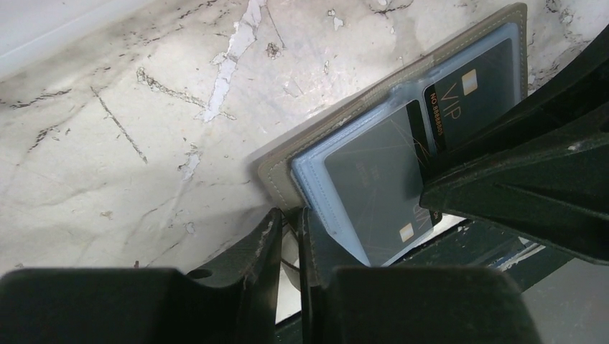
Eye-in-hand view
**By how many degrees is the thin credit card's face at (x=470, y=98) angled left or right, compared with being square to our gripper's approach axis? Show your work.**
Normal (right, down, forward): [0.37, 0.32, -0.87]
Fingers: [0.00, -0.76, 0.65]
Result: 25° right.

